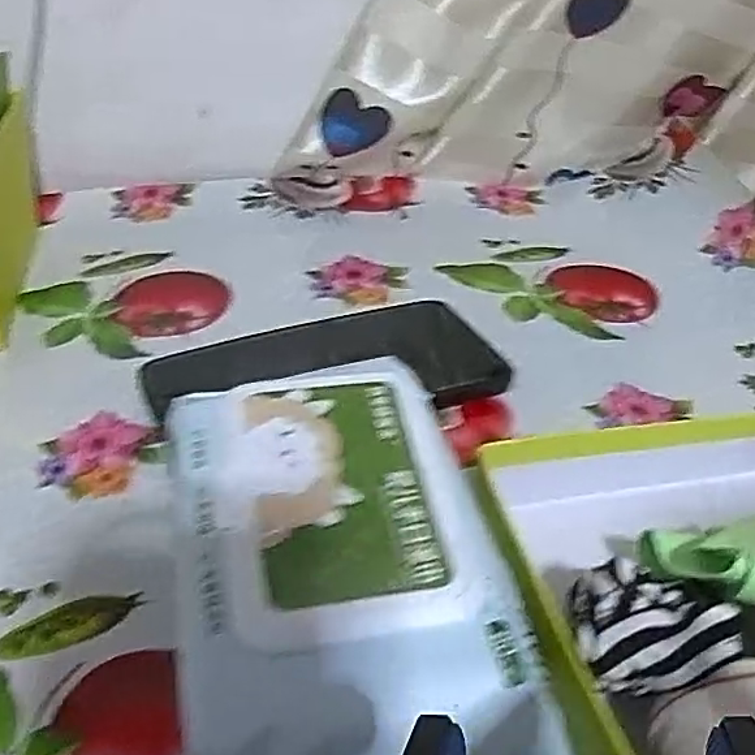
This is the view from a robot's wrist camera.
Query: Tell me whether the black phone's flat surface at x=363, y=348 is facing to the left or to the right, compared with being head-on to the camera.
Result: right
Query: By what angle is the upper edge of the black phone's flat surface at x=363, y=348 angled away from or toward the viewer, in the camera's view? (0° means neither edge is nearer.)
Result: away by 57 degrees
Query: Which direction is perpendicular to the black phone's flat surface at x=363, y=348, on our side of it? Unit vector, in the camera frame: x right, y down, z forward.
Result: (0.11, -0.82, -0.57)
